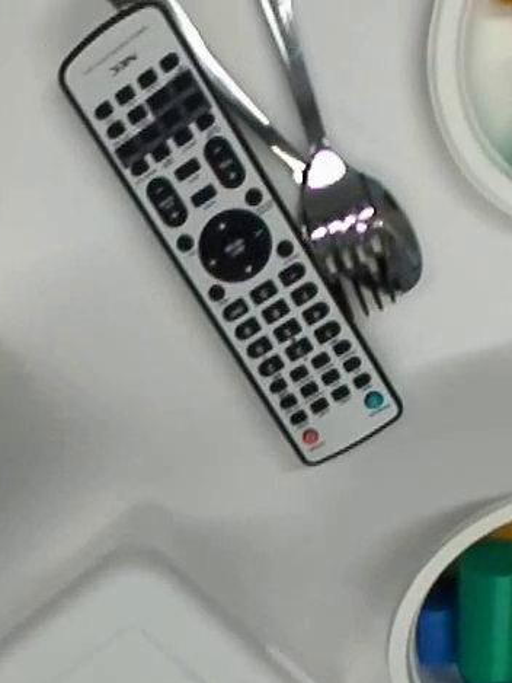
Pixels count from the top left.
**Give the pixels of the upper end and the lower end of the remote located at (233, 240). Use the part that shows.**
(103, 24) and (356, 444)

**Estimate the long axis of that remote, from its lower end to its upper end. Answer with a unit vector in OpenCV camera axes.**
[-0.51, -0.81, -0.28]

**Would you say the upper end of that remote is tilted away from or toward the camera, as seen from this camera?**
toward the camera

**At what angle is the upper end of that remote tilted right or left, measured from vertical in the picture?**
left by 31 deg

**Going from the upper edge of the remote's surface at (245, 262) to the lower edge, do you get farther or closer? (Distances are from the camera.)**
farther

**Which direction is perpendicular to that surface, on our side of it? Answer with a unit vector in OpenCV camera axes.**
[0.09, 0.28, -0.96]

